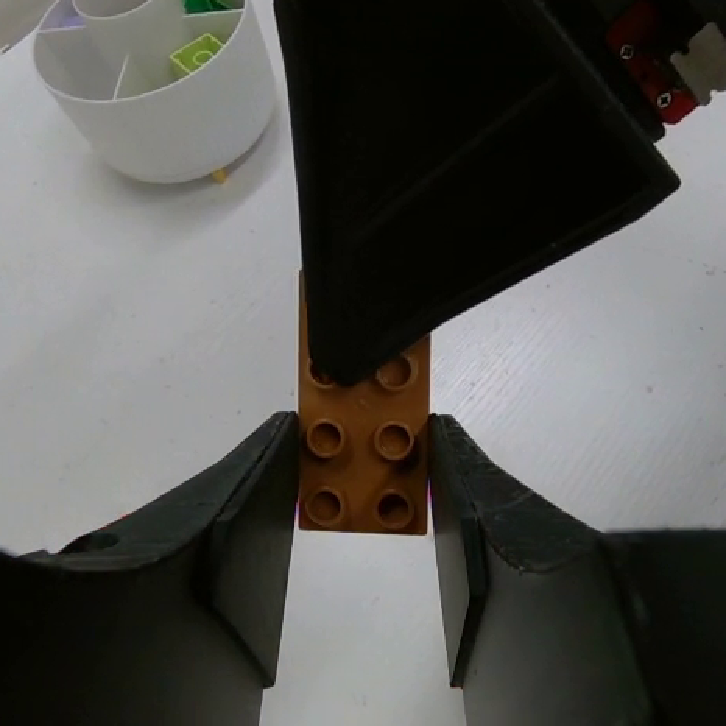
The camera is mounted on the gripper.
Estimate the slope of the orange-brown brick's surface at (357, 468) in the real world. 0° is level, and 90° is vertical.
31 degrees

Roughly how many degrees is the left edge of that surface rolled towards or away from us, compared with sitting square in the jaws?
away from us by 2 degrees

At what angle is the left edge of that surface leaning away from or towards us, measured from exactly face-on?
away from us by 5 degrees

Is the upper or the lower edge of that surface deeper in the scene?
the lower edge

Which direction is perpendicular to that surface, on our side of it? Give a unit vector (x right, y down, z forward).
(-0.08, 0.10, -0.99)

